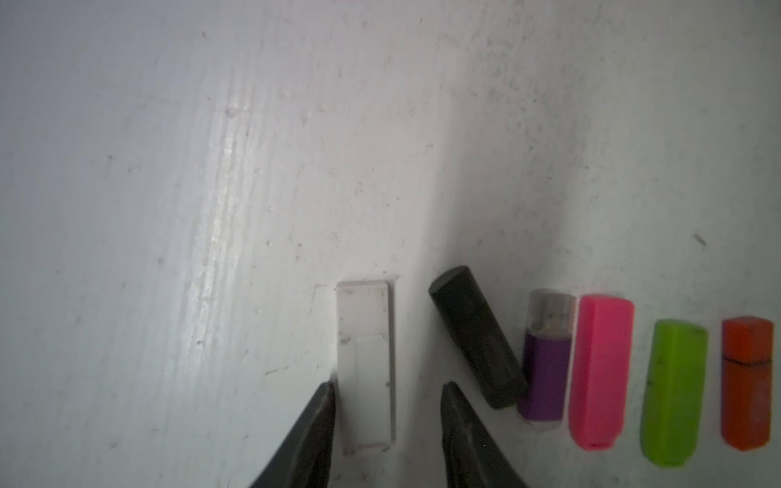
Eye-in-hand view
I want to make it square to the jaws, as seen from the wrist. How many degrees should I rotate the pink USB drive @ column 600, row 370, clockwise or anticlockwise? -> turn it anticlockwise by 6 degrees
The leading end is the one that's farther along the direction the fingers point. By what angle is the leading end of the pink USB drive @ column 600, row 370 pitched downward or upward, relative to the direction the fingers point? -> up by 65 degrees
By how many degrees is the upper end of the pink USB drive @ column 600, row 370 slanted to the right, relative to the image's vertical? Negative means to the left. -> 7
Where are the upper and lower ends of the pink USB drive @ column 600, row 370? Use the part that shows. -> column 609, row 296 and column 590, row 452
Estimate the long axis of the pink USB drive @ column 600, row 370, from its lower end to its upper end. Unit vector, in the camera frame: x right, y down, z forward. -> (0.10, -0.99, -0.03)
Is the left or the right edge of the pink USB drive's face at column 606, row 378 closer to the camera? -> left
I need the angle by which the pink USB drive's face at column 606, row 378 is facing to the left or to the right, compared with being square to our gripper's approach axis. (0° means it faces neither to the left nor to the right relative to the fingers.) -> right by 11 degrees
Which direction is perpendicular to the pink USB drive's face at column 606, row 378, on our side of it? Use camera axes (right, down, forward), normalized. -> (0.18, 0.05, -0.98)
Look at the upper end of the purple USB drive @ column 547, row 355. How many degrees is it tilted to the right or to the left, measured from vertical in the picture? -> right by 4 degrees
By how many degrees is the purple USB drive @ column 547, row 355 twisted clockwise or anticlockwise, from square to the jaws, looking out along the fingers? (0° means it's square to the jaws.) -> clockwise by 4 degrees
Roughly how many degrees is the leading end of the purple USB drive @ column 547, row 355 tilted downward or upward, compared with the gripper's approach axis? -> up by 64 degrees
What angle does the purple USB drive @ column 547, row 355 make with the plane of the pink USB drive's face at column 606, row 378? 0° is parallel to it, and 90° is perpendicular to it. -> 2 degrees
